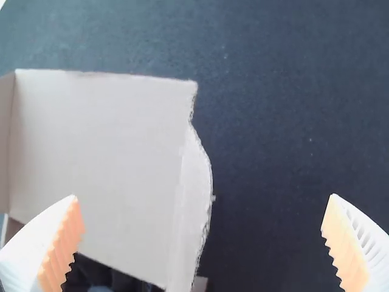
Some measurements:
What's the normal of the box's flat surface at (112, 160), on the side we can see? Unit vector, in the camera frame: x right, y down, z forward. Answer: x=-0.33, y=0.14, z=-0.93
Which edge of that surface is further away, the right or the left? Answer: The left edge.
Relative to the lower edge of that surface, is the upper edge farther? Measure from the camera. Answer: No.
